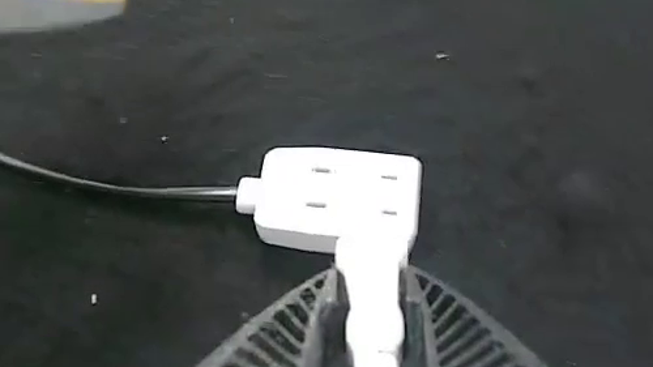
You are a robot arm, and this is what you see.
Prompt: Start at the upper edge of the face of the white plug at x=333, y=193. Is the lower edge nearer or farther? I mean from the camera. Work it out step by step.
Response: Normal (right, down, forward): x=-0.07, y=-0.38, z=-0.92
Result: Nearer.

